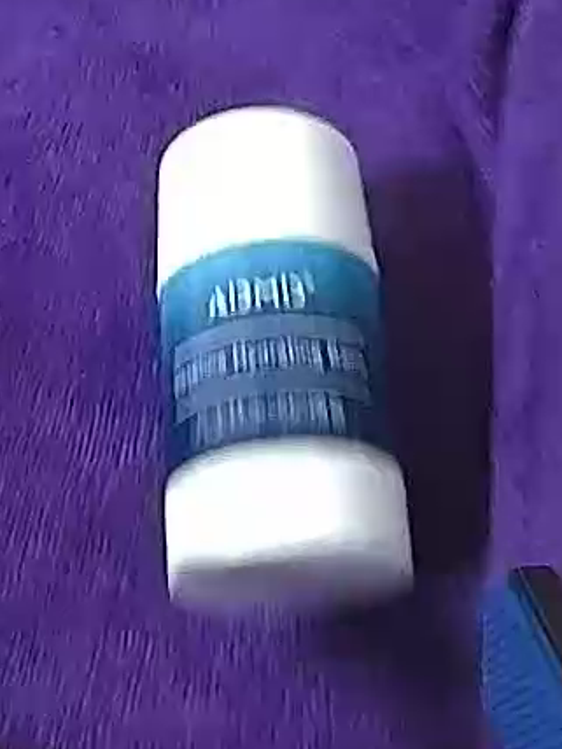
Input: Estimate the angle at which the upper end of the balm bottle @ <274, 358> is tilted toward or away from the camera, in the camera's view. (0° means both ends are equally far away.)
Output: 27° away.
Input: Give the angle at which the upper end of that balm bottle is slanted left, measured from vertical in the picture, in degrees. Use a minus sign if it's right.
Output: 4
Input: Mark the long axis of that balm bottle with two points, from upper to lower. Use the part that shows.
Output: <257, 107> and <289, 610>
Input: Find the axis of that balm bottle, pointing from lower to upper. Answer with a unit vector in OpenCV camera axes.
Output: x=-0.06, y=-0.91, z=0.41
